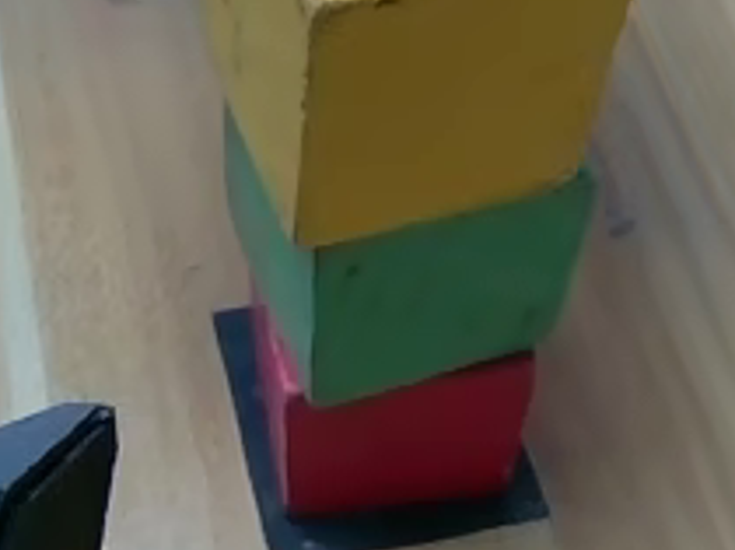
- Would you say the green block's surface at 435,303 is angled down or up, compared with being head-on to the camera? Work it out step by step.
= Normal (right, down, forward): [0.34, 0.75, -0.57]
Result: down
